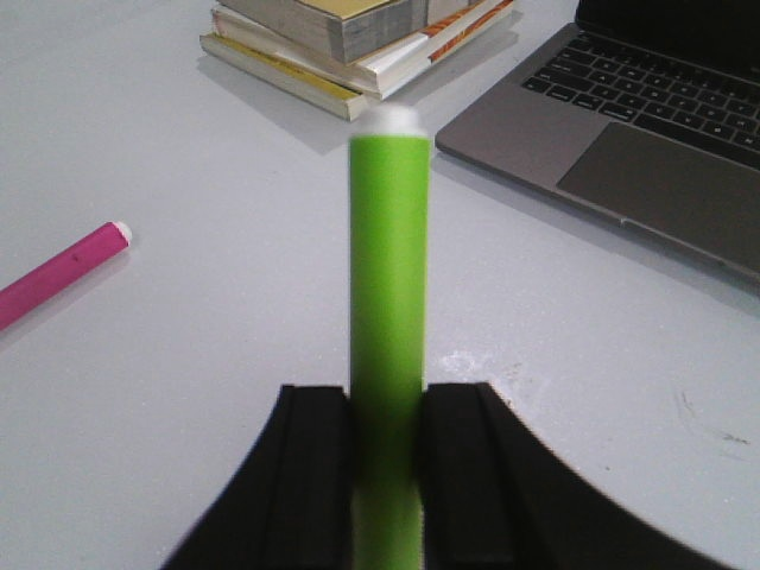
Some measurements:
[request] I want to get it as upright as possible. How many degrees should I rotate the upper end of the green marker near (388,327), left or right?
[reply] Turn it 1 deg right.
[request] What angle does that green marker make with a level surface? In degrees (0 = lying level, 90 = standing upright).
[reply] 54 deg.
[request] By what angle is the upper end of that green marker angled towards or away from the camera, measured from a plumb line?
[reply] 36 deg away.
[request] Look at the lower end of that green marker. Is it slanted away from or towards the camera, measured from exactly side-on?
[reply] Away.
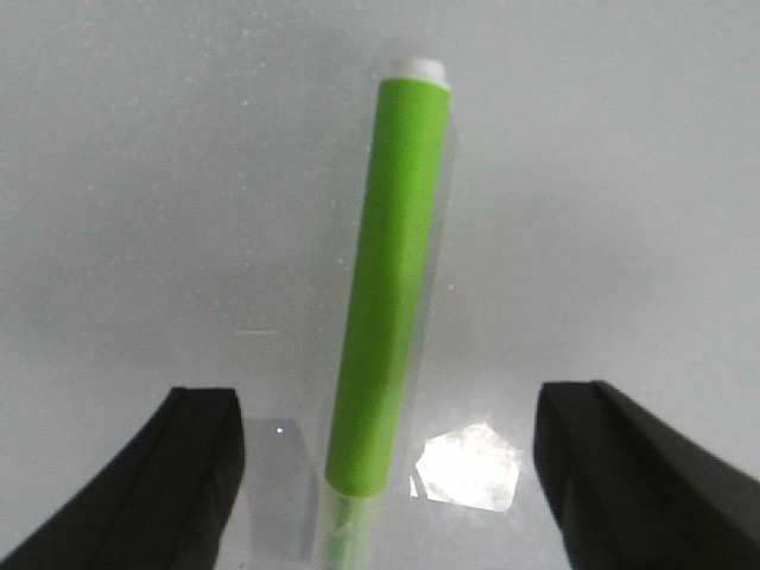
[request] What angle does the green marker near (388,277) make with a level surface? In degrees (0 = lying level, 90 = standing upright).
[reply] 1 deg.
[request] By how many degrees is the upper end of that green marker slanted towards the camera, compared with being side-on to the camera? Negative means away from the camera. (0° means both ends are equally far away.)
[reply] 7
